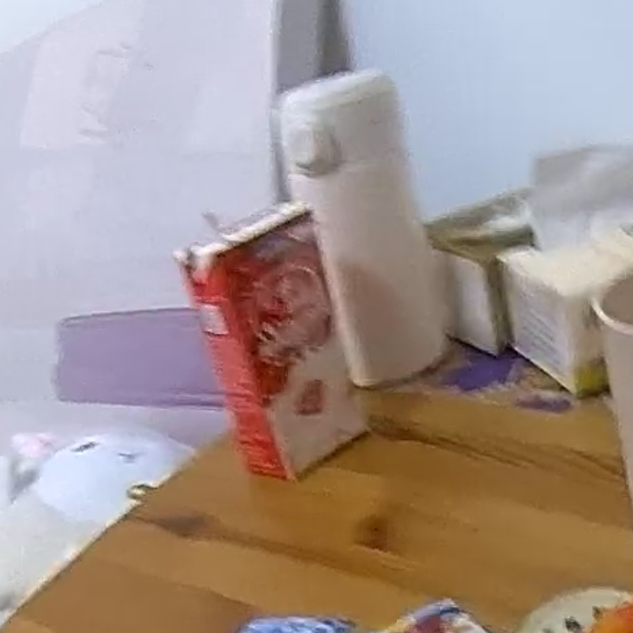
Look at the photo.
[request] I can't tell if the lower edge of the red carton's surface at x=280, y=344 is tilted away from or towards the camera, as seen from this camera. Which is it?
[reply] away
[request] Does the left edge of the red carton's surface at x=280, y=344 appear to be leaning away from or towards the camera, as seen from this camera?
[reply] towards
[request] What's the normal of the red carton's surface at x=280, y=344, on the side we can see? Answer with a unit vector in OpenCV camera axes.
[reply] [0.49, 0.13, -0.86]
